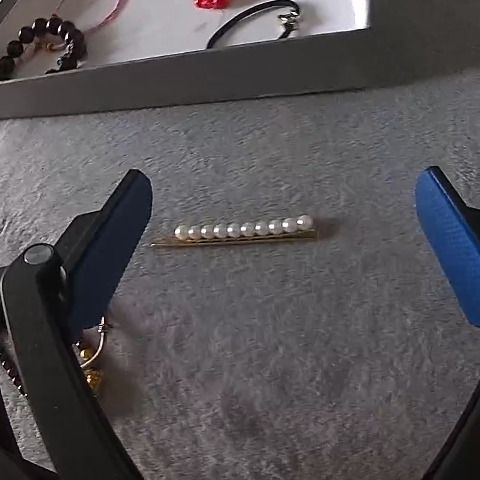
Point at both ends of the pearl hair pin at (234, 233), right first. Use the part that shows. (315, 225) and (152, 238)
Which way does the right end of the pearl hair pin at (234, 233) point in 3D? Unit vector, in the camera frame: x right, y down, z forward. [0.96, -0.09, -0.26]
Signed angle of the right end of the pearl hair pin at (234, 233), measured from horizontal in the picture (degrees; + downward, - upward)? -4
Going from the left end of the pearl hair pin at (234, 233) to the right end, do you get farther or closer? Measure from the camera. closer
